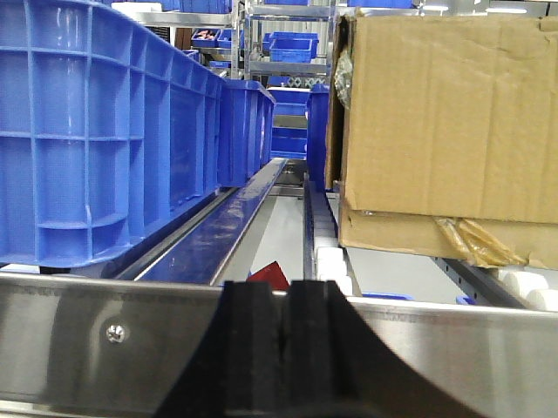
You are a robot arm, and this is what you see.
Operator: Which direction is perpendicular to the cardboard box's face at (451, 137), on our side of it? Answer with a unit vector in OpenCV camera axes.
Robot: (-0.17, 0.16, -0.97)
